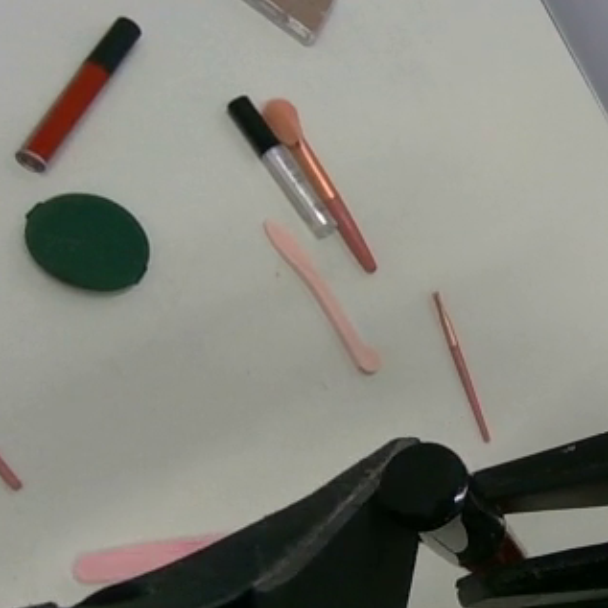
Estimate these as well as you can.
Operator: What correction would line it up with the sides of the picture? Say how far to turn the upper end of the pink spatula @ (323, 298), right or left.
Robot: Turn it 34° right
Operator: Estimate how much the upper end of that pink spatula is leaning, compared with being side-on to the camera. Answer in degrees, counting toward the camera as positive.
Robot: -6
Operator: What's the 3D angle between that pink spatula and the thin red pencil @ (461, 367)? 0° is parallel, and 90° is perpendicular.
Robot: 17°
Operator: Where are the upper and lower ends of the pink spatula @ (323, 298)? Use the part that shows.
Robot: (270, 219) and (374, 373)
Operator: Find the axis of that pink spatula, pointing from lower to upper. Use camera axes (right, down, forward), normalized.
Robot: x=-0.54, y=-0.84, z=0.11
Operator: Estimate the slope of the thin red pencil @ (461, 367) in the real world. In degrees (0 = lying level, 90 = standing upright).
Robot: 0°
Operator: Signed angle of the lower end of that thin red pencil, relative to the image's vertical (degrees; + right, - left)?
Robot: 19
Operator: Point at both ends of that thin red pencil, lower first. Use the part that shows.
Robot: (488, 442) and (435, 292)
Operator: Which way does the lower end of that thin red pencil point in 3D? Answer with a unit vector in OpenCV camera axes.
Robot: x=0.28, y=0.93, z=-0.23
